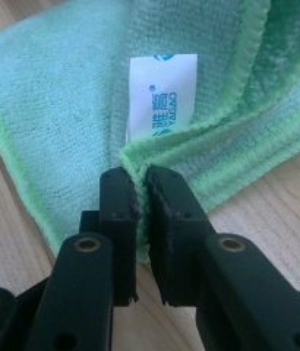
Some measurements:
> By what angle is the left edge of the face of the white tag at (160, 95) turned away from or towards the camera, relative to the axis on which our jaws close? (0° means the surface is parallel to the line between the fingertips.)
1° away
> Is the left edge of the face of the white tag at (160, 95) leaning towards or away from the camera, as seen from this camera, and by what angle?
8° towards
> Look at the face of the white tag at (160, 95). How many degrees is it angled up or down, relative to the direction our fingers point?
6° up
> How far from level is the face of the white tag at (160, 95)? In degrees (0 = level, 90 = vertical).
35°
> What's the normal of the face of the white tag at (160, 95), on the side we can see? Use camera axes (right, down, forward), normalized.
(0.10, 0.20, -0.97)
